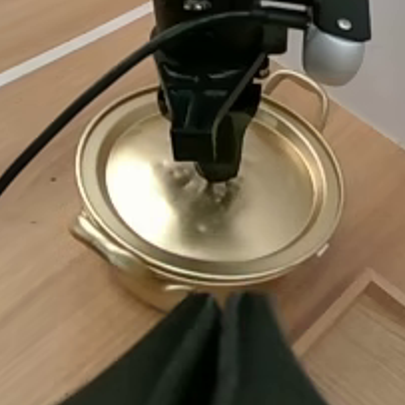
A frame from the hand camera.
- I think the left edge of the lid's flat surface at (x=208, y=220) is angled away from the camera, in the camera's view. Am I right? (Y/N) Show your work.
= Normal (right, down, forward): [0.17, -0.66, -0.73]
Result: N
